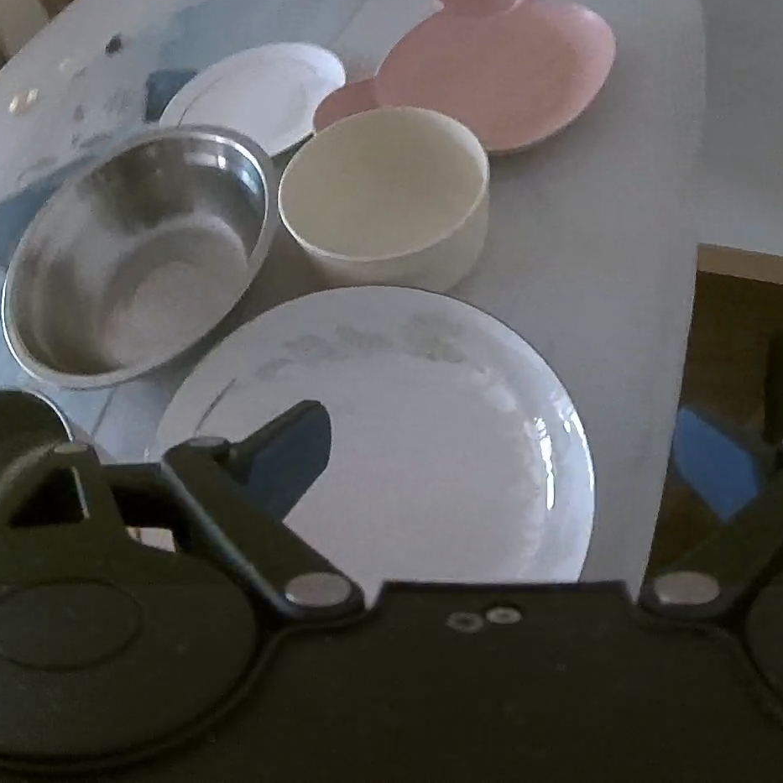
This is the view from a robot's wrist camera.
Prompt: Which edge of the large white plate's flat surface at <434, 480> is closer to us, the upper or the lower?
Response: the lower edge

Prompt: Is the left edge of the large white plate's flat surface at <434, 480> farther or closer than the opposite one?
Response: farther

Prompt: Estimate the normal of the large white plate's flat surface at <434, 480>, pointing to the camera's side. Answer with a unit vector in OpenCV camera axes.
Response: (-0.19, -0.42, -0.88)

